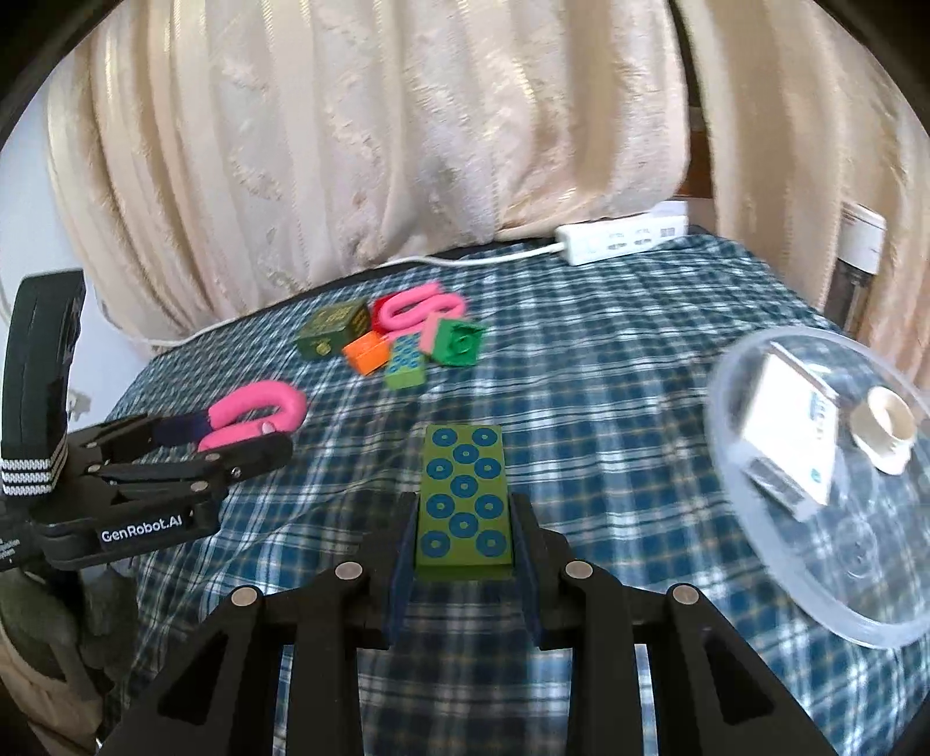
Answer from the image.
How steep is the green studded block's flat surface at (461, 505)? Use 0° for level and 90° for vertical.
11 deg
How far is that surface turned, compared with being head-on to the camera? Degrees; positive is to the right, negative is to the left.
-3
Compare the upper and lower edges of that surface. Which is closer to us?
Lower
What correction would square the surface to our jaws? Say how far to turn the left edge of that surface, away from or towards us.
Turn it towards us by 2 deg
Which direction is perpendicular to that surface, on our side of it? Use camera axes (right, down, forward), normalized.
[-0.04, -0.76, -0.65]
